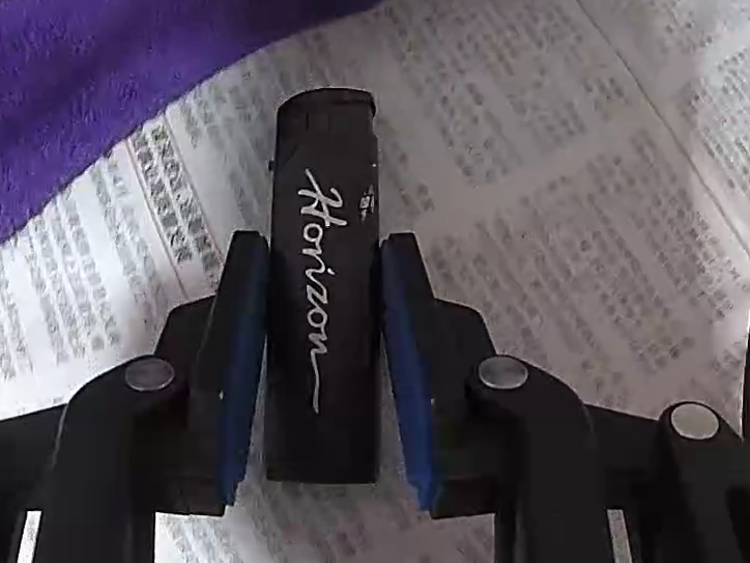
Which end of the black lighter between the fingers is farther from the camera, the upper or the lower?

the upper end

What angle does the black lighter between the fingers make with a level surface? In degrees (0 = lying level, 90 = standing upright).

3 deg

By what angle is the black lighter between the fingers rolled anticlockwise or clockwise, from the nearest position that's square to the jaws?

1 deg clockwise

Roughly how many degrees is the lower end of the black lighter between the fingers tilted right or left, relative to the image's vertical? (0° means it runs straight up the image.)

0 deg

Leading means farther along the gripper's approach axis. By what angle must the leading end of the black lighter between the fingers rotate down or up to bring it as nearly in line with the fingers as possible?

turn it 48 deg down

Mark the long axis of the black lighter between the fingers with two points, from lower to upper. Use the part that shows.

(323, 484) and (326, 88)

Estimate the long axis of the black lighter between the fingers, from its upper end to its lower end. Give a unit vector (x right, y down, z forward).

[0.02, 0.99, -0.17]

